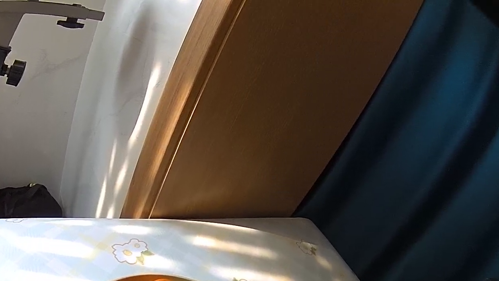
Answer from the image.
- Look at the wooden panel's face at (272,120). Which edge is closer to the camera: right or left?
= the left edge
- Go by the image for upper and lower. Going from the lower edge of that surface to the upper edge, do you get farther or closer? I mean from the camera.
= closer
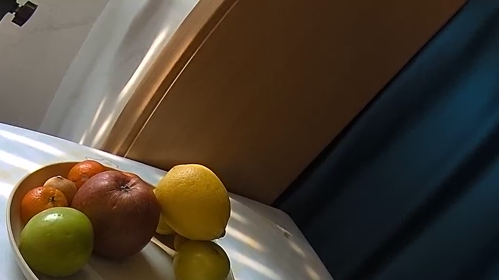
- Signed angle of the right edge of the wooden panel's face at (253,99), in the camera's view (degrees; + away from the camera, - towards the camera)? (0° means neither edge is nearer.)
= 29
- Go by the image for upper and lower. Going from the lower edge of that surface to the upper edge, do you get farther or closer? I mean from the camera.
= closer
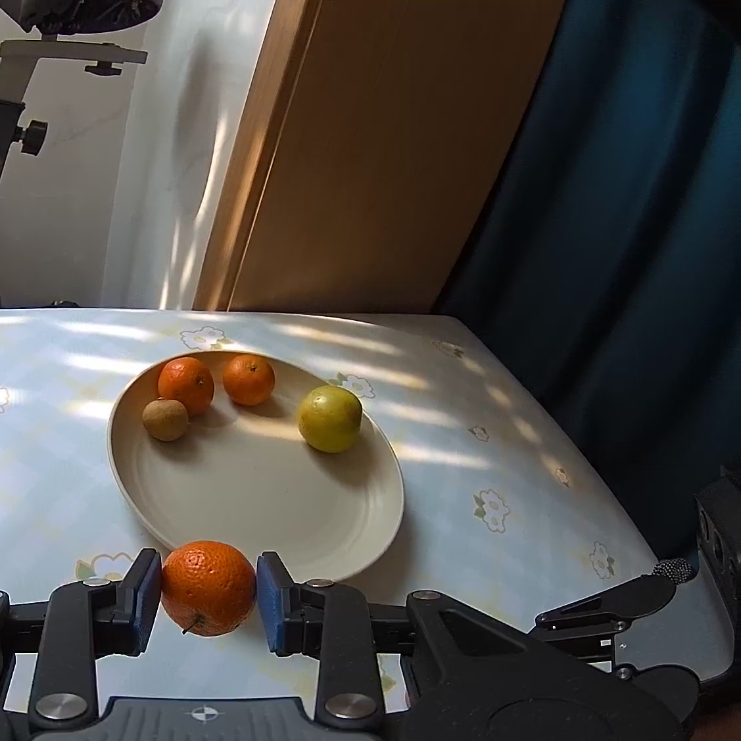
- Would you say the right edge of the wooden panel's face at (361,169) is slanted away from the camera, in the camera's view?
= yes
